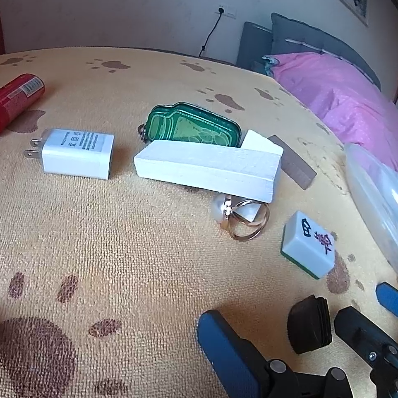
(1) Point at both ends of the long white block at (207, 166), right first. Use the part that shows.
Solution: (278, 181) and (134, 156)
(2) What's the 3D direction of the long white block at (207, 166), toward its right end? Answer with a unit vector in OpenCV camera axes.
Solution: (0.92, 0.20, -0.34)
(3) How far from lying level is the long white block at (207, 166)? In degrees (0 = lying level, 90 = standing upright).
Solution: 23 degrees
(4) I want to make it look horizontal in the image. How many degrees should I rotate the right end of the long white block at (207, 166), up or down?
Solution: turn it up by 10 degrees
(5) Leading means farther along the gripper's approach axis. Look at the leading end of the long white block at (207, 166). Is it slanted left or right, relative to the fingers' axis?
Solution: left
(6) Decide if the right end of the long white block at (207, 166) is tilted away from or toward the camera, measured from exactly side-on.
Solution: toward
